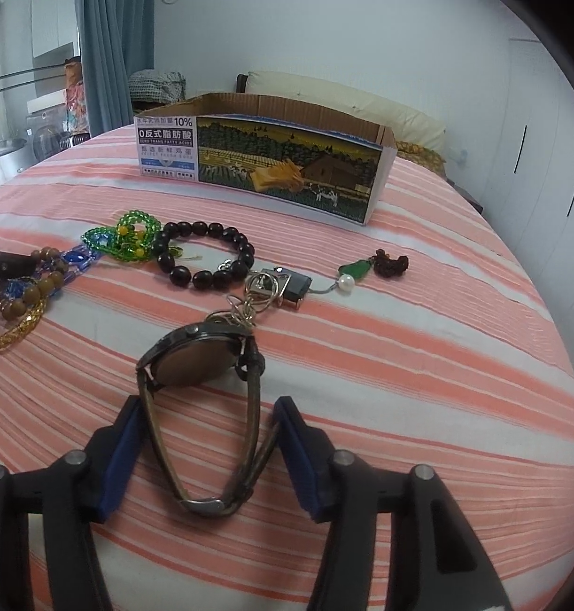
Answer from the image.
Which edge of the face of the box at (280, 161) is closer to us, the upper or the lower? Upper.
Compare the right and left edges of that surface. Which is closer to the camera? Right.
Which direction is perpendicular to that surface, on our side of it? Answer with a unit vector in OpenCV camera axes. (-0.28, 0.64, -0.71)
